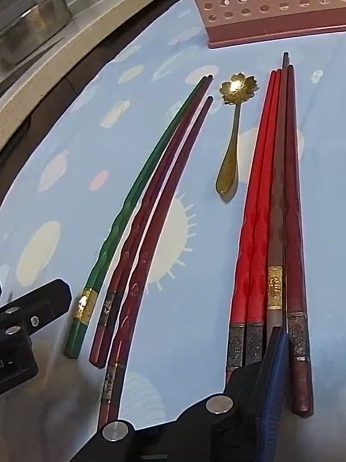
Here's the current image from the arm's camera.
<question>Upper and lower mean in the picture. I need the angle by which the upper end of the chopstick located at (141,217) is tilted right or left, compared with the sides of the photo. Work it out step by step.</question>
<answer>Ends: upper (210,76); lower (96,367)
Result: Right by 21°</answer>
